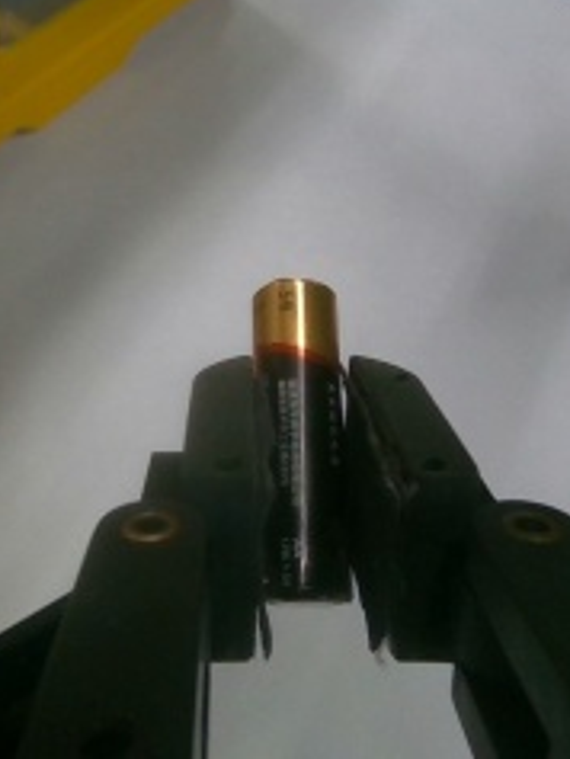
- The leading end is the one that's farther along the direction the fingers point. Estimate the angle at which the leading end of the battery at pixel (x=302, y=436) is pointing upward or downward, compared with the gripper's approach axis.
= upward by 59 degrees
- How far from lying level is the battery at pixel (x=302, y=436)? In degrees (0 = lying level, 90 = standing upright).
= 11 degrees
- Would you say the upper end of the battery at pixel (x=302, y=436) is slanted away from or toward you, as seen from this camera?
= away from me
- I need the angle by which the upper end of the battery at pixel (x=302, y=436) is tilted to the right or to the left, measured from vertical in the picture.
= to the left by 2 degrees
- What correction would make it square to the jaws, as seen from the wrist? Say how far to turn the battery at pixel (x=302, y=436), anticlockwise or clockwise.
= turn it clockwise by 1 degree
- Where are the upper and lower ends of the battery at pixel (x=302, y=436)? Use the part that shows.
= (x=297, y=279) and (x=307, y=600)
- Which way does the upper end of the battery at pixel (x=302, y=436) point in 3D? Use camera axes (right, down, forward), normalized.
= (-0.03, -0.97, 0.22)
